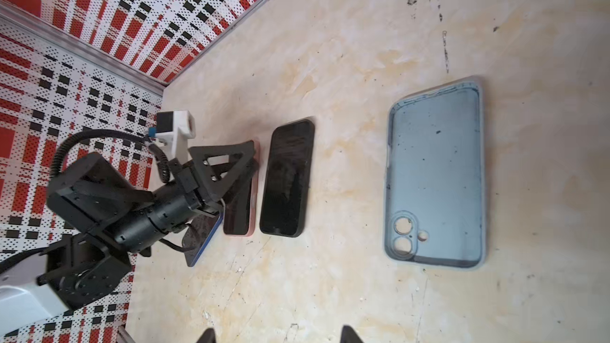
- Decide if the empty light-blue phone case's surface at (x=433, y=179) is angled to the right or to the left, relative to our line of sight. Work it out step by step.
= Normal (right, down, forward): x=-0.60, y=-0.26, z=-0.76
Result: To the left.
